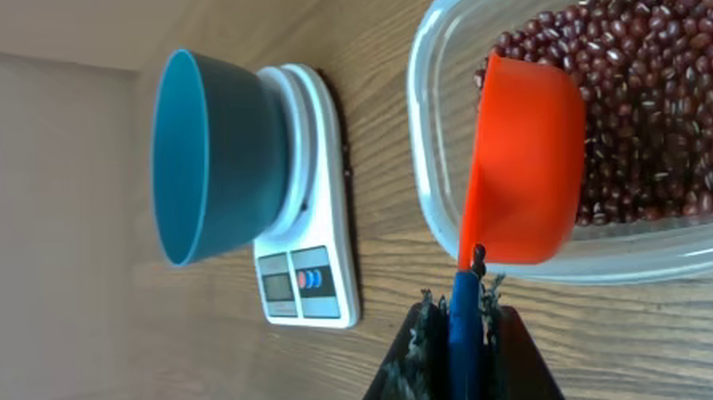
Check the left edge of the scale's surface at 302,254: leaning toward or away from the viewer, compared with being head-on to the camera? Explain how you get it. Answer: Normal (right, down, forward): (-0.84, 0.12, -0.52)
Result: away
